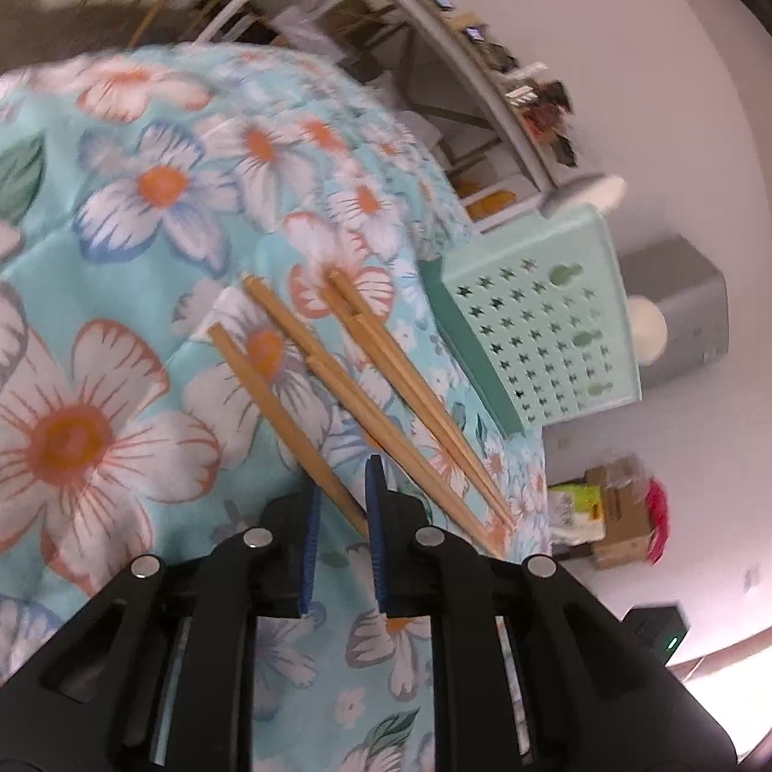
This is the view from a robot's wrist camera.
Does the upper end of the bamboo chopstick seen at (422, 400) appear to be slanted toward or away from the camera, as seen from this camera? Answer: toward
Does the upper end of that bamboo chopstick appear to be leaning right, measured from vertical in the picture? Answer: no
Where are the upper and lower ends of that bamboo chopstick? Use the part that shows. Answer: (322, 276) and (516, 526)
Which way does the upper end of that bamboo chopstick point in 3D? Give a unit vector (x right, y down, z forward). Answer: [-0.55, -0.65, -0.53]
